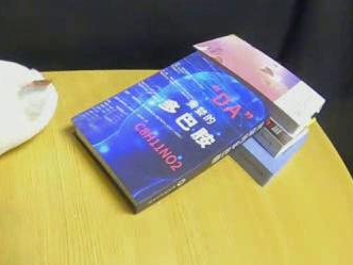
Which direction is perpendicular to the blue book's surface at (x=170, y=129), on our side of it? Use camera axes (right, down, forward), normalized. x=0.11, y=-0.60, z=-0.79
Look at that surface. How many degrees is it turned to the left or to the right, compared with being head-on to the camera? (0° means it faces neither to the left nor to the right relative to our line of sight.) 7° right
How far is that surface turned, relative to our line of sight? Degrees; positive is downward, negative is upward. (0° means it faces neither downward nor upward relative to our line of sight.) -38
